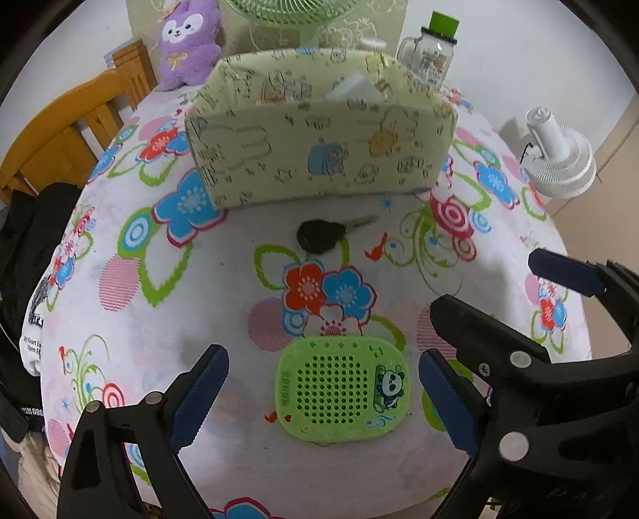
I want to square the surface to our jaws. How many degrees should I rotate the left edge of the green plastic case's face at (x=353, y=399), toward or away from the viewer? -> Turn it away from the viewer by 3 degrees
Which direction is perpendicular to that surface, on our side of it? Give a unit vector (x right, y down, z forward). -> x=0.05, y=-0.45, z=-0.89
